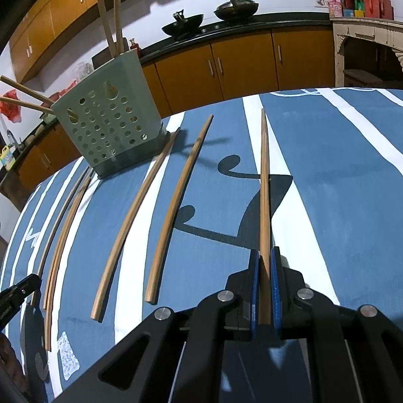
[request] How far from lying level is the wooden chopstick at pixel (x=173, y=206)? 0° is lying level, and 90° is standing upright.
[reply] 0 deg.
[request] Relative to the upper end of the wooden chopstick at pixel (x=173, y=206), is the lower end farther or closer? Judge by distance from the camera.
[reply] Closer.
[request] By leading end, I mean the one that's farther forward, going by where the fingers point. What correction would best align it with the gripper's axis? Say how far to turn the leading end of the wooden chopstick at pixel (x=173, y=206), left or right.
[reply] 0 deg.
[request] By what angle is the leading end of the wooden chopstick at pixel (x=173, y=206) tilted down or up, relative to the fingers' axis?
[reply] Up by 35 deg.
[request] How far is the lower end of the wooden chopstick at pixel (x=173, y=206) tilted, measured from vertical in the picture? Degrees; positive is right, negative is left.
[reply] -19
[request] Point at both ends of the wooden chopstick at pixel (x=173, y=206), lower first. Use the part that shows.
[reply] (x=148, y=302) and (x=212, y=114)
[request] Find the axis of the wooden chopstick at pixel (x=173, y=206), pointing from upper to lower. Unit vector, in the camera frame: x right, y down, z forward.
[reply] (-0.19, 0.75, -0.63)
